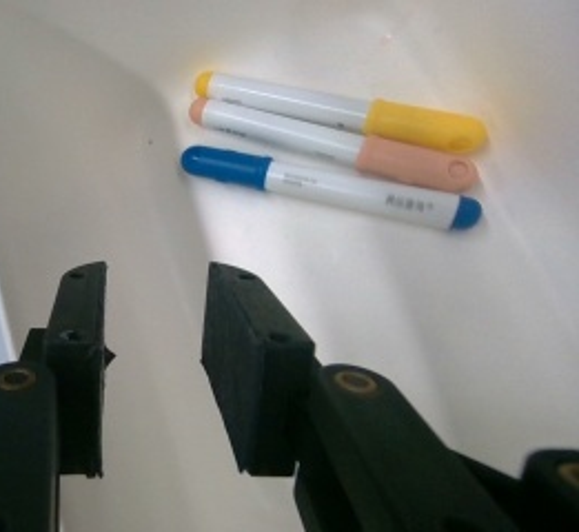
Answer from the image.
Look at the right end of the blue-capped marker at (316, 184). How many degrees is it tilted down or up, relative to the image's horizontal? 12° down
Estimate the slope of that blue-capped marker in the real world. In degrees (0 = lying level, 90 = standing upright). 2°
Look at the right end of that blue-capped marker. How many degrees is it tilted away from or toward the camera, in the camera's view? 5° toward the camera
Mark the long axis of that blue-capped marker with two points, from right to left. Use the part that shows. (478, 220) and (182, 155)
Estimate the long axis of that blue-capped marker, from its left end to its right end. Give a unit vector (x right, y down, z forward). [0.95, 0.30, -0.08]
